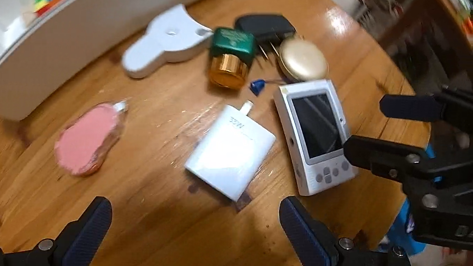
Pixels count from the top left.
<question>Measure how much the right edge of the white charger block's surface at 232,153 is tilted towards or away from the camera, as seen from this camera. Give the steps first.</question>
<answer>Normal (right, down, forward): x=0.16, y=-0.24, z=-0.96
Result: Away by 8 deg.</answer>
